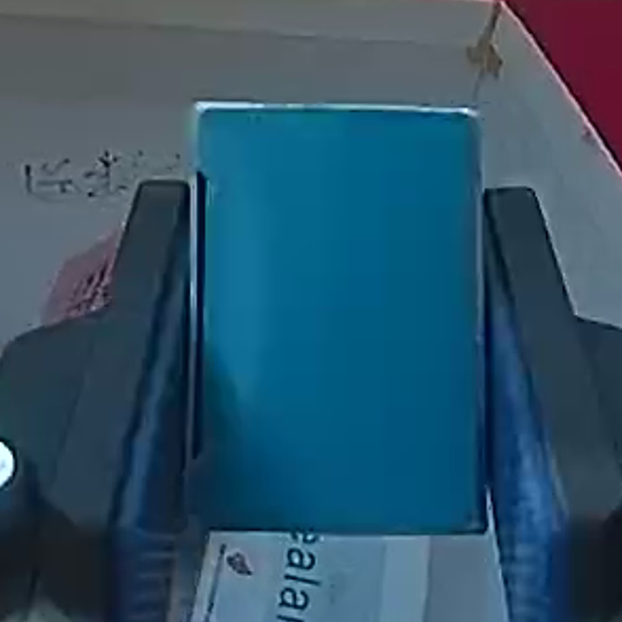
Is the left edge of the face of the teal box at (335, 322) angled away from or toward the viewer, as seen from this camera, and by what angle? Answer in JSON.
{"direction": "toward", "degrees": 1}
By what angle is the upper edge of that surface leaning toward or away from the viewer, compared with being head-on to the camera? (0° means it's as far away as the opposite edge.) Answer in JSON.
{"direction": "toward", "degrees": 3}
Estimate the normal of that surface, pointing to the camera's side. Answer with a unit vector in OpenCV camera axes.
[0.00, 0.05, -1.00]
